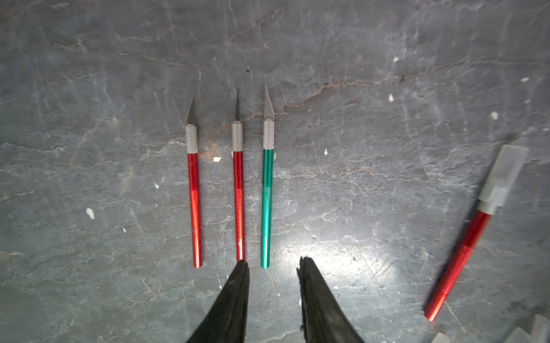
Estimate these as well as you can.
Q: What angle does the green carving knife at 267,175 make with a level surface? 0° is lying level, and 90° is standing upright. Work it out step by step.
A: Ends: upper 269,86; lower 265,268
Axis, lower to upper (right, down, forward): [0.03, -0.98, -0.21]
Up: [-0.07, 0.22, -0.97]
Result: 1°
